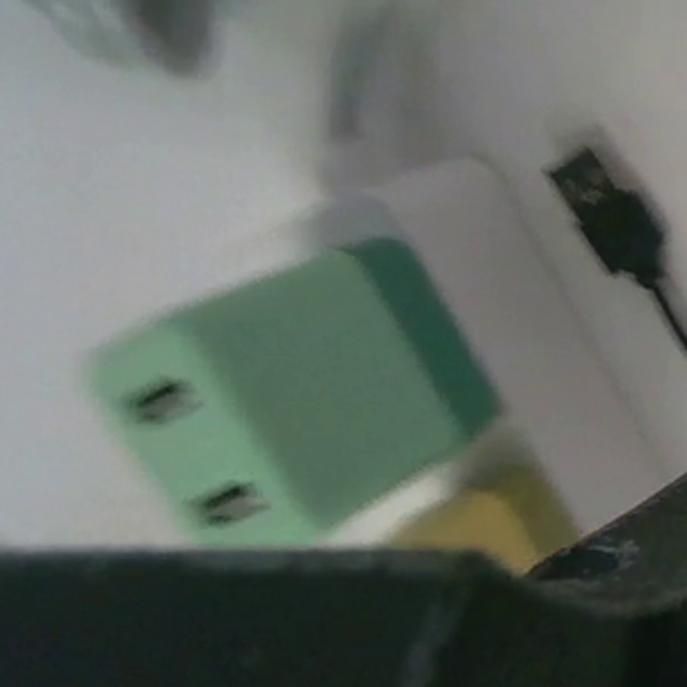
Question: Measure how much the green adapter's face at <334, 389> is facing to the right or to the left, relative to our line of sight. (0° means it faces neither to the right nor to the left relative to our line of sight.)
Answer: right by 36 degrees

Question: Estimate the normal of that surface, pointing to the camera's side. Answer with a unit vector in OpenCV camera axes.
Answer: [0.57, -0.32, -0.76]

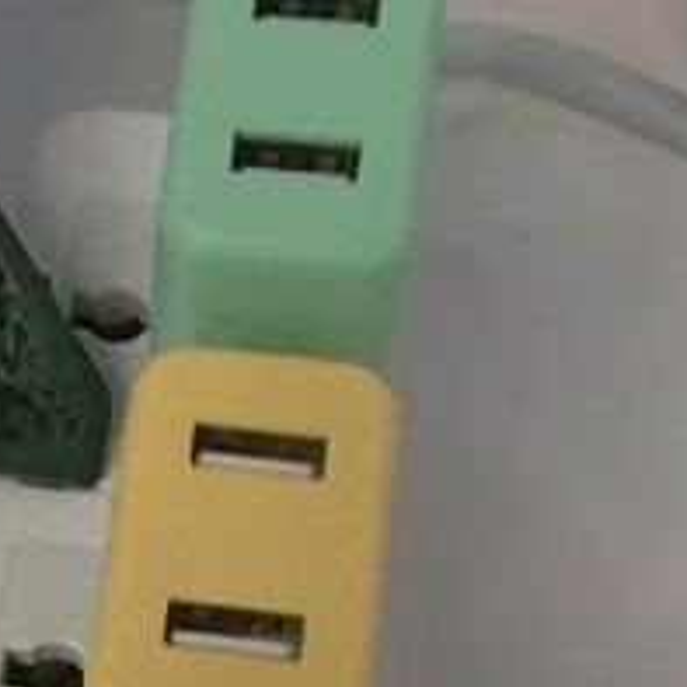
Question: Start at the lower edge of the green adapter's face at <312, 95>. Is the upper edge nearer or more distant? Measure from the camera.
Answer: more distant

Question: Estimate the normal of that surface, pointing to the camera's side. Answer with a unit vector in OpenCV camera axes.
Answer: [0.08, -0.52, -0.85]

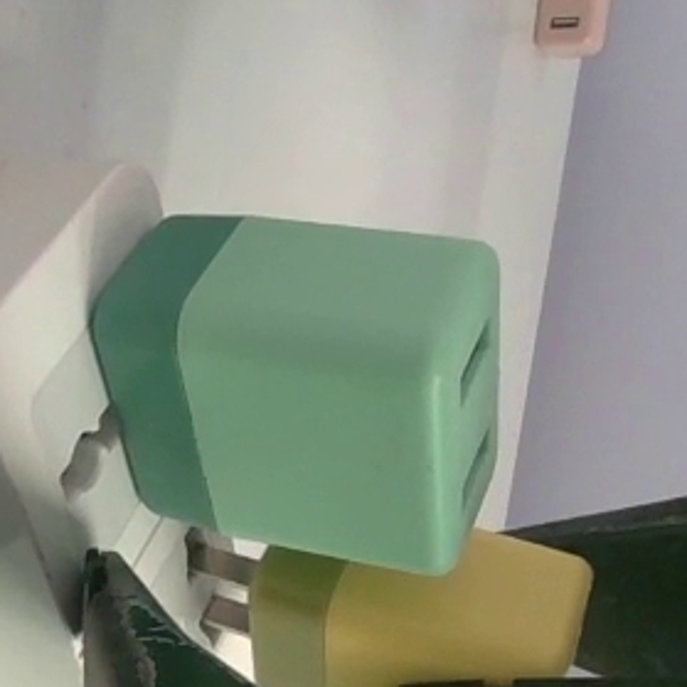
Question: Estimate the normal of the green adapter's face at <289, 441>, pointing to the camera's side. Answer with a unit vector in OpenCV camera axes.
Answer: [-0.29, 0.56, -0.77]

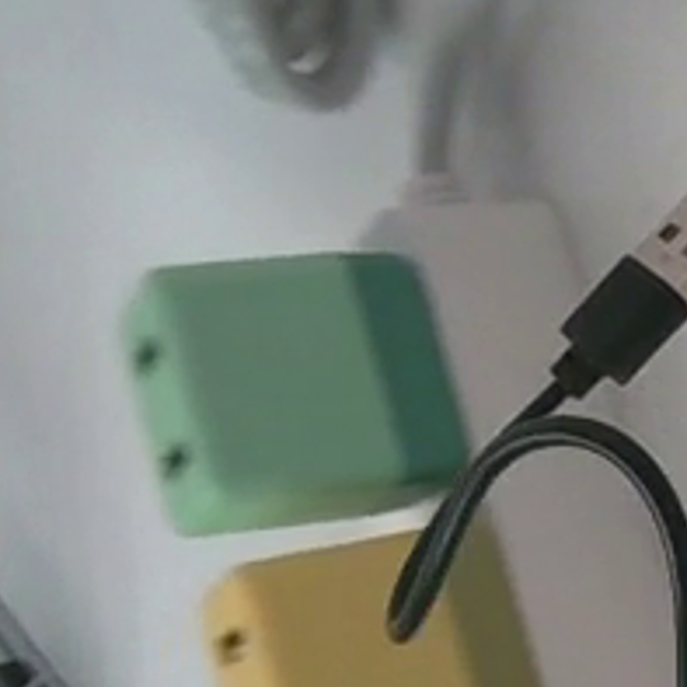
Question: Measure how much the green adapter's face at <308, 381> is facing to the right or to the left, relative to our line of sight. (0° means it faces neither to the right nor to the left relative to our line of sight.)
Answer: right by 20 degrees

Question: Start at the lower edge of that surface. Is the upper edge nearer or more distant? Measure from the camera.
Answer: more distant

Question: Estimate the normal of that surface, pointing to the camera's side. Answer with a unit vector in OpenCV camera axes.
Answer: [0.34, -0.38, -0.86]

